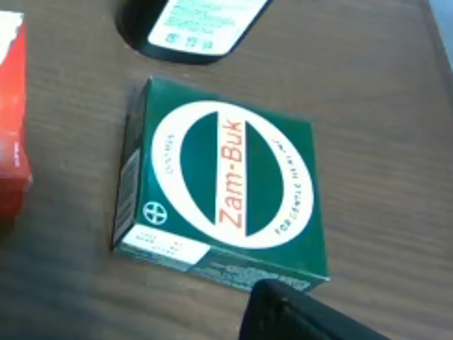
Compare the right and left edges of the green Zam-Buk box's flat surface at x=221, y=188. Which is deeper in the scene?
Right.

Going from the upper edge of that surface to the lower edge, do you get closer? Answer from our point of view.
Yep.

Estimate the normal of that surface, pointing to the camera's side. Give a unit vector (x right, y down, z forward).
[0.44, -0.45, -0.78]

